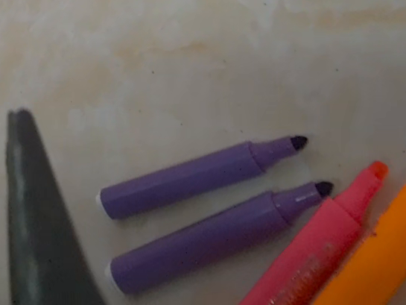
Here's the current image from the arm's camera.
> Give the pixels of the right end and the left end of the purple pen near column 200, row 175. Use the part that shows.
column 307, row 138 and column 100, row 208
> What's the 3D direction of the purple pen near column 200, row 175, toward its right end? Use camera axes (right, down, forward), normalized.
[0.87, -0.36, -0.34]
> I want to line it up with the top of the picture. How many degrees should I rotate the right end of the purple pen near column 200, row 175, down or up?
turn it 19° down
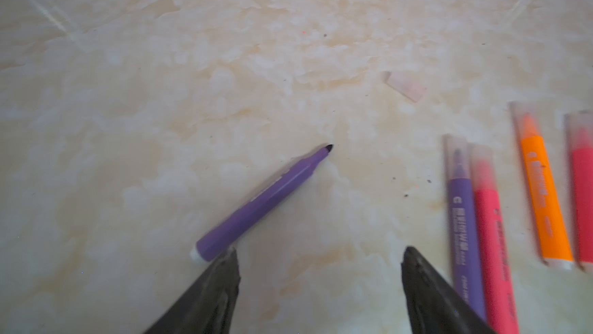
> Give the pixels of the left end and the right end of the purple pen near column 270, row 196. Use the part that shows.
column 193, row 260 and column 332, row 145
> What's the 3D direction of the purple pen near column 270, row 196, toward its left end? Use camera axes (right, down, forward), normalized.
[-0.78, 0.59, -0.18]
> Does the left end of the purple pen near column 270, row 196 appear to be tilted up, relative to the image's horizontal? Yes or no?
no
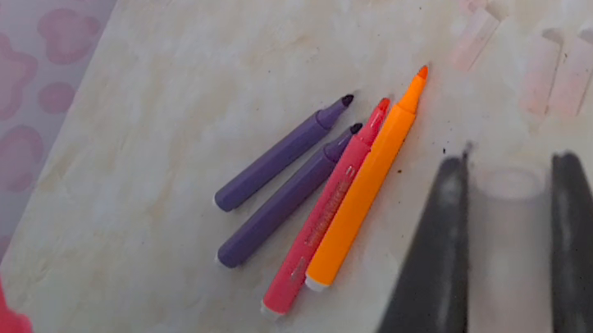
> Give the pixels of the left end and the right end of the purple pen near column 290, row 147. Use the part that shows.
column 218, row 206 and column 353, row 96
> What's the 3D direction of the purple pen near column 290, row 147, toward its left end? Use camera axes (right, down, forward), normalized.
[-0.66, 0.45, 0.60]
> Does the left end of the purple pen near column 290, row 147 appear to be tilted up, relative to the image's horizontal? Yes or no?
no
